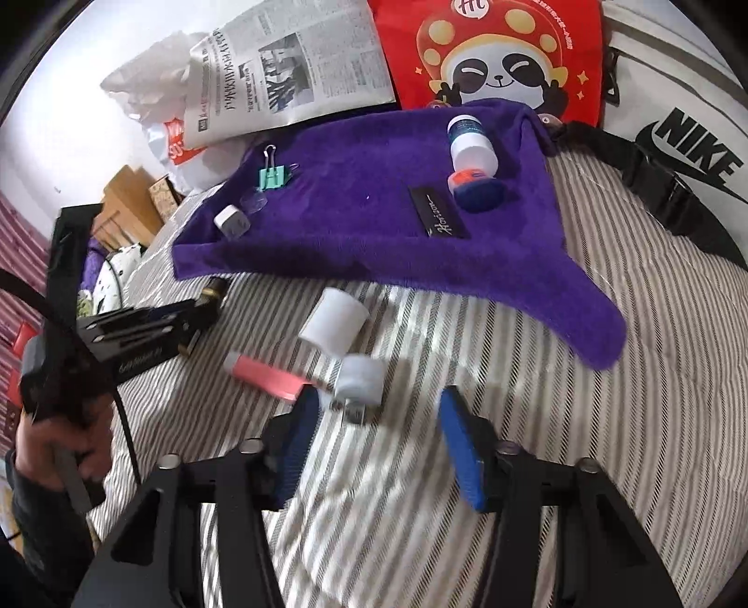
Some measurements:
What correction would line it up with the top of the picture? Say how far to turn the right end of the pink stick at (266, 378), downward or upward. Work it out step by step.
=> Ends: right (308, 395); left (225, 359)
Result: Turn it up by 23 degrees
